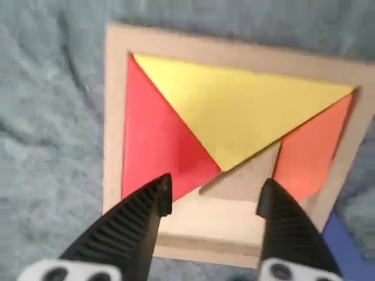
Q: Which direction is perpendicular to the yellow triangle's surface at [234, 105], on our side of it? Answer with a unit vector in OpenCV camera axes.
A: (-0.02, 0.41, -0.91)
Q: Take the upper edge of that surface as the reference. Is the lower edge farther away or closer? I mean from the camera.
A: Farther away.
